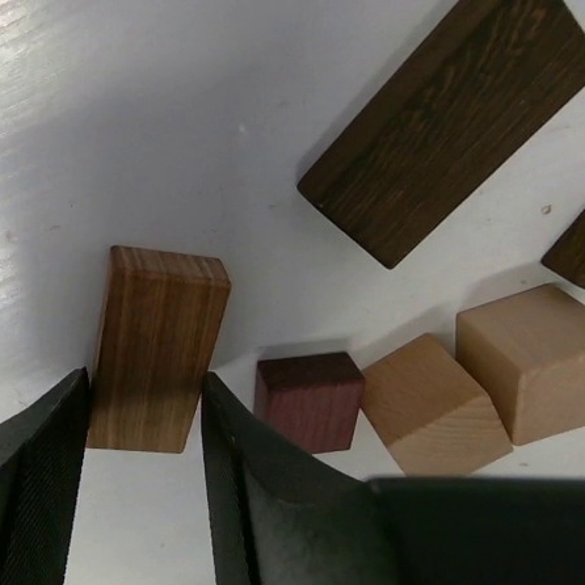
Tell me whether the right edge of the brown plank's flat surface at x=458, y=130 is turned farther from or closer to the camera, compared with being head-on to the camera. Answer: farther
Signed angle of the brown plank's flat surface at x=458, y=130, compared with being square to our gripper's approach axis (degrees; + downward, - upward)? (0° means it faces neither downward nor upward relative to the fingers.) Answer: -19
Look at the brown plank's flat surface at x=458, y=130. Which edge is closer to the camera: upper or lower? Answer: upper
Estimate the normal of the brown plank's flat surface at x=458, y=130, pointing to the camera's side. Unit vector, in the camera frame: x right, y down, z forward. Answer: x=0.29, y=0.48, z=-0.83
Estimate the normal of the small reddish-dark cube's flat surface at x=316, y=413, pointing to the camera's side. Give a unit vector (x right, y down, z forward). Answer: x=0.30, y=0.49, z=-0.82
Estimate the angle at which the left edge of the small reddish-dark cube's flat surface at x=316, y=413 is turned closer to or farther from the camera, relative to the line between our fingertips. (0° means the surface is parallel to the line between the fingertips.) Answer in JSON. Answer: {"direction": "closer", "degrees": 6}
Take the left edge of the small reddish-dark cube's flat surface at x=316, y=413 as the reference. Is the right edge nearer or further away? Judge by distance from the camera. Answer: further away
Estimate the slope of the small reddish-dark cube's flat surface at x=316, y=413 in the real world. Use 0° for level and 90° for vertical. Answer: 1 degree
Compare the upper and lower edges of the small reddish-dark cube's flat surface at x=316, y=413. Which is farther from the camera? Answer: lower
